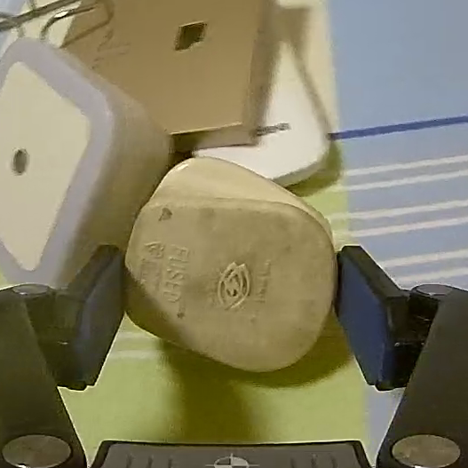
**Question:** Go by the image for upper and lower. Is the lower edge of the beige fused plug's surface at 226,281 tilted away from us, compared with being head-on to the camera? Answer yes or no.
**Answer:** Yes.

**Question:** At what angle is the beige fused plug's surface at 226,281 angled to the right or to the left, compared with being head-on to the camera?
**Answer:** Left by 7°.

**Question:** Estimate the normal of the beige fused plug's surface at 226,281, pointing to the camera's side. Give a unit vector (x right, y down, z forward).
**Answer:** [-0.11, 0.20, -0.97]

